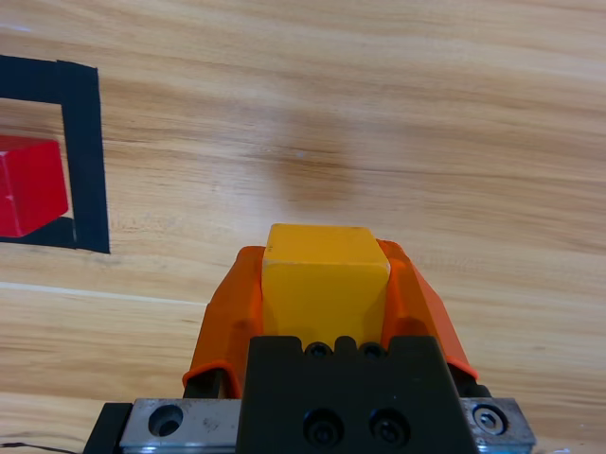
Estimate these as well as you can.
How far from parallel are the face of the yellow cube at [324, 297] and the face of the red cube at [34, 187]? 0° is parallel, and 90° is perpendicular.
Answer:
84 degrees.
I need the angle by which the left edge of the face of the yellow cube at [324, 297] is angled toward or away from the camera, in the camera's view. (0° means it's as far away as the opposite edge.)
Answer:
7 degrees toward the camera.
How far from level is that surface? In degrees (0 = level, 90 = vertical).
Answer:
3 degrees.
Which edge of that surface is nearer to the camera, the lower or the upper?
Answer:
The upper edge.
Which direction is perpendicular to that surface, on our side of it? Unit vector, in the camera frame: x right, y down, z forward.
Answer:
[0.05, 0.34, -0.94]
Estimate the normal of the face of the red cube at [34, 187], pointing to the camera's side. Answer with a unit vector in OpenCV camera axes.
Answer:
[0.99, 0.10, -0.02]
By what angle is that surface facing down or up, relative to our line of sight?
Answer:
6 degrees down.
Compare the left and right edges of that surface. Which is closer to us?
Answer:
The left edge.
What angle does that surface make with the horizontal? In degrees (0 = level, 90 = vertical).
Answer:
86 degrees.
